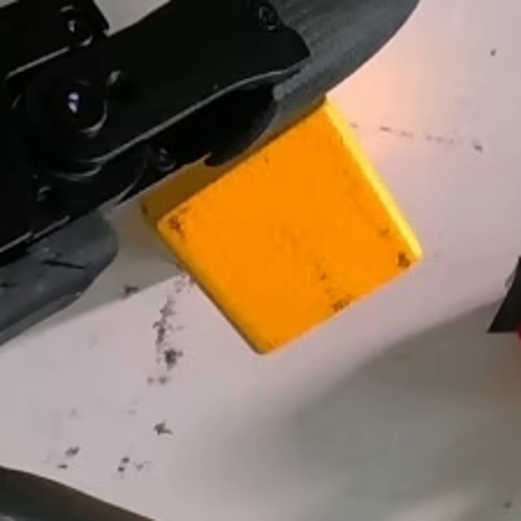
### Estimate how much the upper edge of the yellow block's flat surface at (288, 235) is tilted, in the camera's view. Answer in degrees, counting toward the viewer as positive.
29

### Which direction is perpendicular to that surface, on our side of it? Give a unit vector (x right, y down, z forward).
x=0.23, y=0.49, z=-0.84

